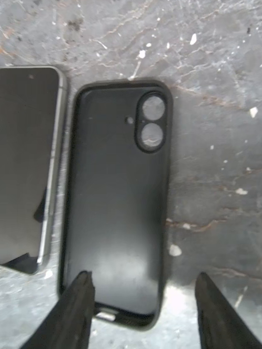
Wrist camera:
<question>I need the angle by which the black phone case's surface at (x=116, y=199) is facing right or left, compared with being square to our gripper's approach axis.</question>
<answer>left by 15°</answer>
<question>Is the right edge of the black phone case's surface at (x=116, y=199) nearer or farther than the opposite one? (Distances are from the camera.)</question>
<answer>nearer</answer>
